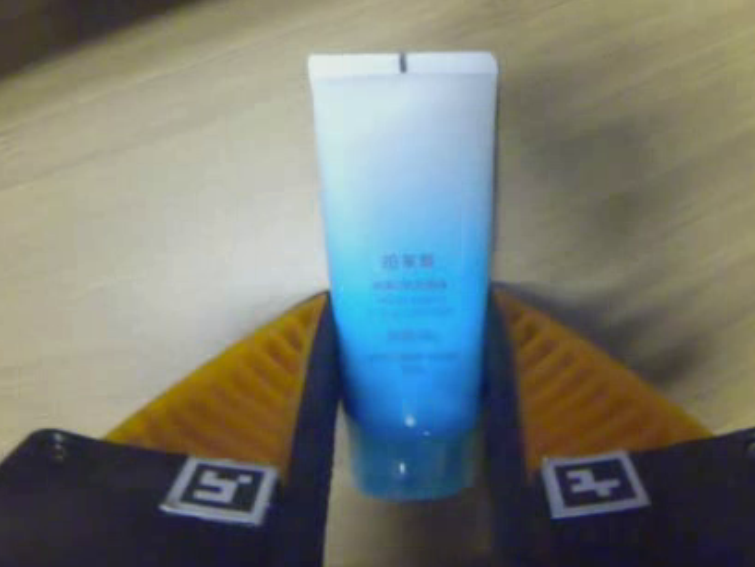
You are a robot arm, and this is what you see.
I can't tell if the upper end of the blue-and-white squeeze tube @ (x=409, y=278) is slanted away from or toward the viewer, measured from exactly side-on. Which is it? toward
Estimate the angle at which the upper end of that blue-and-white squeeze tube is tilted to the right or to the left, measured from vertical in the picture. left by 1°
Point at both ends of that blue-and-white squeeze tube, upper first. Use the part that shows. (x=404, y=52) and (x=415, y=501)
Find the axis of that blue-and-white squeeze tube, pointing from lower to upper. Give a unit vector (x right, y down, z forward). (-0.03, -0.92, -0.40)
